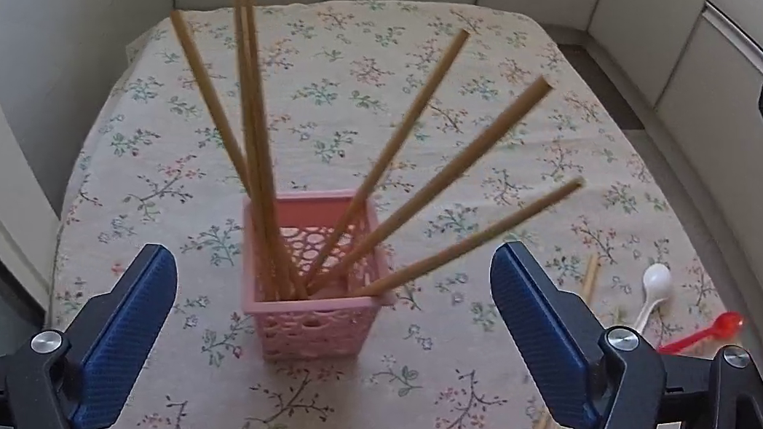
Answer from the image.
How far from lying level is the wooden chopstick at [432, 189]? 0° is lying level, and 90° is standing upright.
62°.

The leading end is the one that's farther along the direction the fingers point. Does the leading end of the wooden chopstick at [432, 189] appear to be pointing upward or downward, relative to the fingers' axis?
Down.

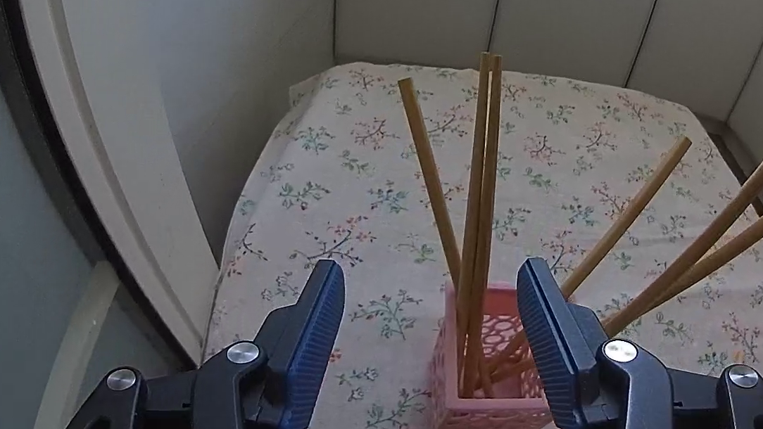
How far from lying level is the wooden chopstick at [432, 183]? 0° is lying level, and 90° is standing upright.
52°.

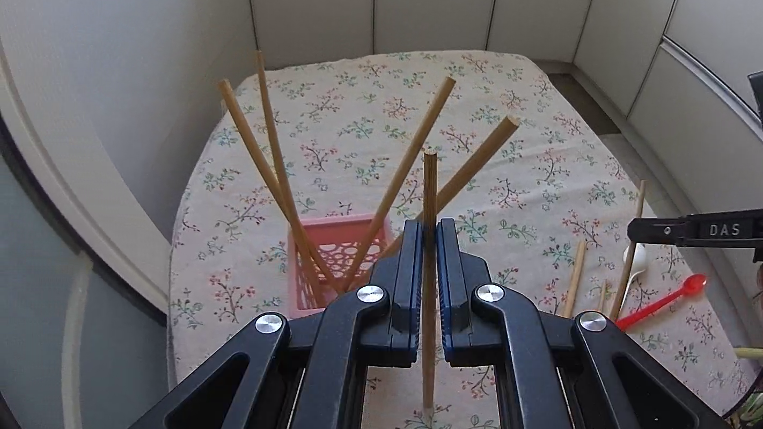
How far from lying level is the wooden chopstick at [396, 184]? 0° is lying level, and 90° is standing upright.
51°.

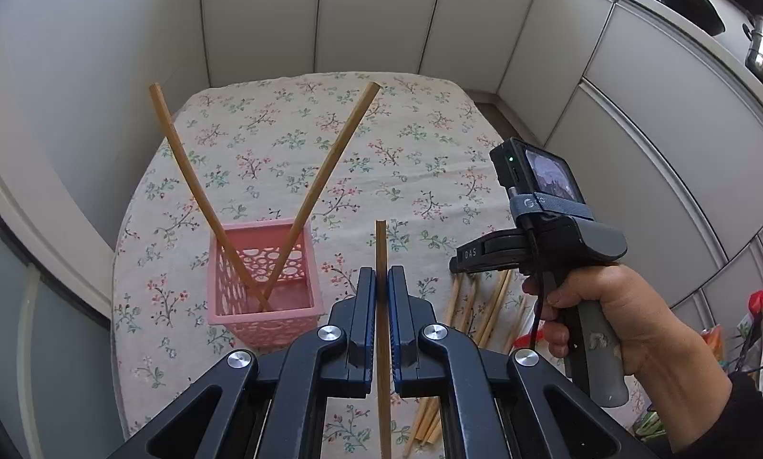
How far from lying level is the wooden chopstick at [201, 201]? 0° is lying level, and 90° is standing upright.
55°.

